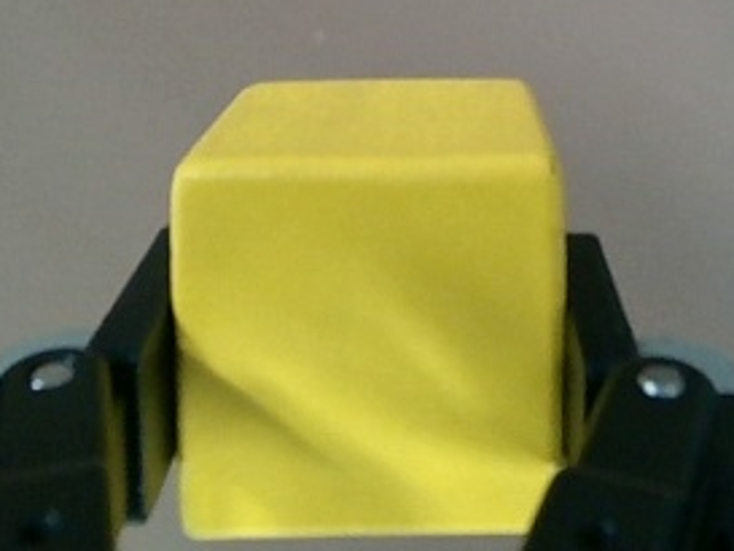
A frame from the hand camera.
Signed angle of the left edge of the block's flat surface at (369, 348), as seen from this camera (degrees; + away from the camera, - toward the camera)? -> 6
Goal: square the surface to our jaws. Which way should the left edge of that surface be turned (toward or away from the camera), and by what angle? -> turn it toward the camera by 2°
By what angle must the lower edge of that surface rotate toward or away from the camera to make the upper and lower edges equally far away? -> turn it toward the camera by 23°
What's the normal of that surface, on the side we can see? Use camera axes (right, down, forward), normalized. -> [-0.11, 0.33, -0.94]
